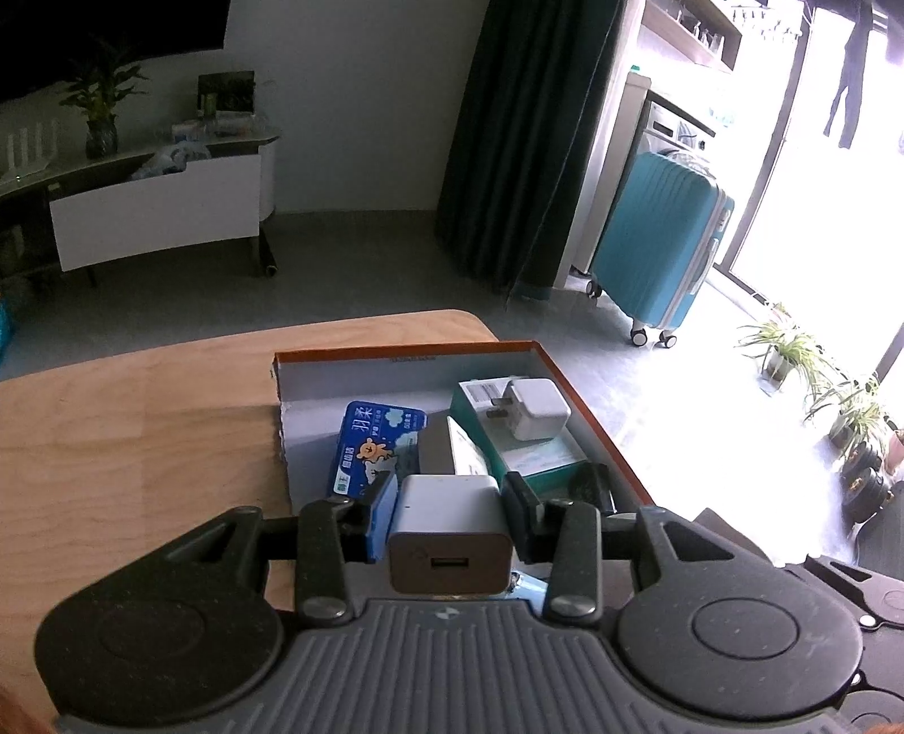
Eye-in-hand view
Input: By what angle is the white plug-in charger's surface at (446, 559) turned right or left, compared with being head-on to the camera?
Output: Left by 6 deg.
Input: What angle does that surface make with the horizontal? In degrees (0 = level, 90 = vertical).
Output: 62 deg.
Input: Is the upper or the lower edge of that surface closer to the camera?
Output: The upper edge.
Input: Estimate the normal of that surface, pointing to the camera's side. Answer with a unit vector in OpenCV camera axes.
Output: [-0.07, 0.17, -0.98]
